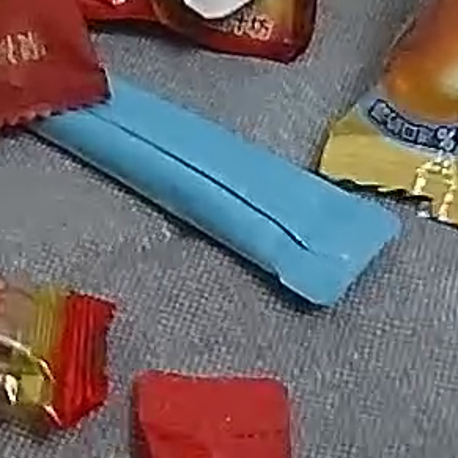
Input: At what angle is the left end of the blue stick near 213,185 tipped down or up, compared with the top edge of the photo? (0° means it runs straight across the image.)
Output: Up by 30 degrees.
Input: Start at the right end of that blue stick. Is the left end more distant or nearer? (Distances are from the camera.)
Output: More distant.
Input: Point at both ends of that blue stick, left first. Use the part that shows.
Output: 52,92 and 373,278
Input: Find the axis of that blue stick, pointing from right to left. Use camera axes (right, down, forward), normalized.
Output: (-0.81, -0.48, 0.34)
